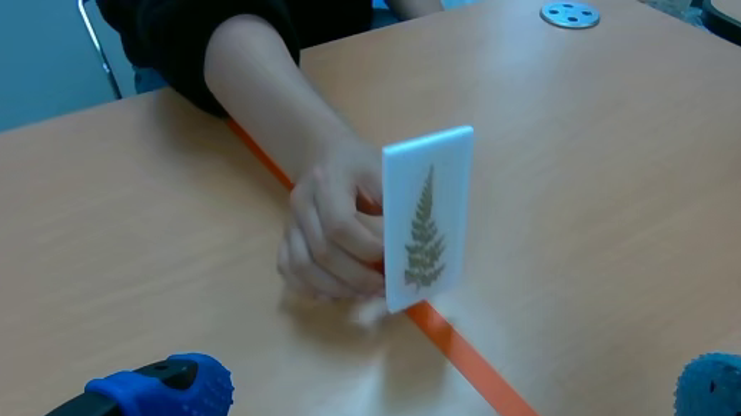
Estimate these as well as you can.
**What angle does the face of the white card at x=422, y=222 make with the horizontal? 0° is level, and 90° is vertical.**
83°.

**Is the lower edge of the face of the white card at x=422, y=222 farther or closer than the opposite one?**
Farther.

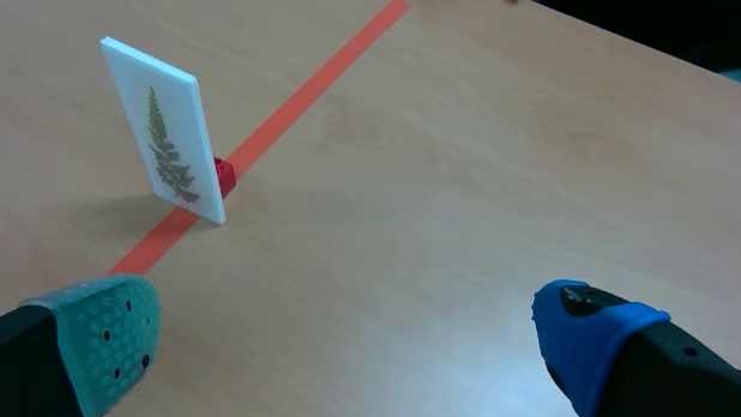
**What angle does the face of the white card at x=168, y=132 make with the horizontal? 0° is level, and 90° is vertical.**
85°.

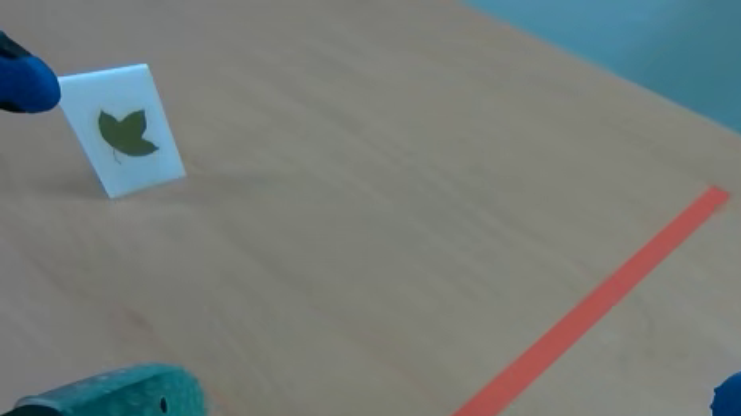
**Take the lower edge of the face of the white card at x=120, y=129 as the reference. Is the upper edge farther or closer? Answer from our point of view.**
Closer.

